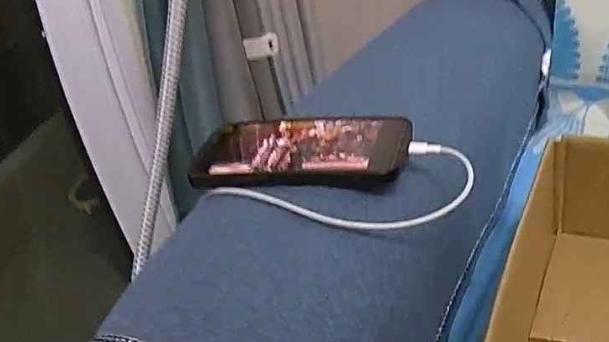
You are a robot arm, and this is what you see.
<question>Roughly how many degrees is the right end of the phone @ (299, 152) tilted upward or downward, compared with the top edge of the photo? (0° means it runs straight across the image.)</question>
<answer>3° upward</answer>
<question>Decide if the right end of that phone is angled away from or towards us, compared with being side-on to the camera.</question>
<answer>Towards us</answer>
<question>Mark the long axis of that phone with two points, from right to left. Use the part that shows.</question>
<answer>(411, 149) and (189, 160)</answer>
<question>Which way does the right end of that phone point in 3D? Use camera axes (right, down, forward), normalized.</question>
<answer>(0.96, -0.01, -0.29)</answer>
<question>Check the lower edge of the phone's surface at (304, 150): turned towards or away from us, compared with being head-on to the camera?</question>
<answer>Towards us</answer>
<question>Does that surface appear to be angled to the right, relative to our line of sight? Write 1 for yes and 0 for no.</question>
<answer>0</answer>
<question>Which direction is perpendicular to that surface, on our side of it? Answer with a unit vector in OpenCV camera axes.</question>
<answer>(-0.18, -0.82, -0.54)</answer>
